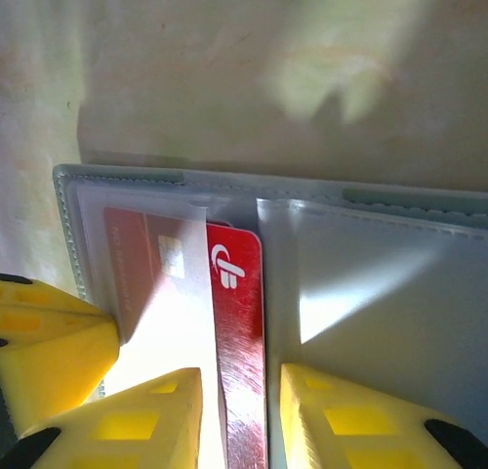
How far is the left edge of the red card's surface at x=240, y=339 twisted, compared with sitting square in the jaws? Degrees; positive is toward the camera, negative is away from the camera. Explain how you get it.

Normal (right, down, forward): [-0.57, 0.30, -0.76]
Line between the fingertips: [1.00, -0.03, 0.01]
Result: -36

